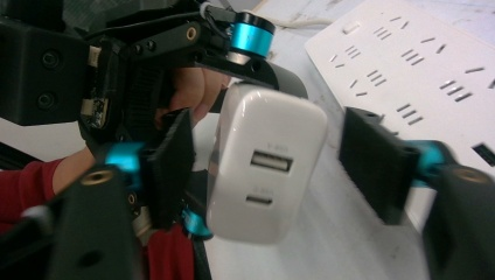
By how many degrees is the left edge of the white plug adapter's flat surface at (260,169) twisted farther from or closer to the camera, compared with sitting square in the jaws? 2 degrees closer
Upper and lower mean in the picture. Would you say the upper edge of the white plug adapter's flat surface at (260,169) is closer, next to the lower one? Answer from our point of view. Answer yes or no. Yes
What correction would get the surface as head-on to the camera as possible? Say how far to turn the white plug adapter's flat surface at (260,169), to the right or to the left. Turn it 5 degrees left
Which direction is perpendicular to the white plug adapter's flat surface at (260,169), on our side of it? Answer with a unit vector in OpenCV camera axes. [0.03, 0.26, -0.97]
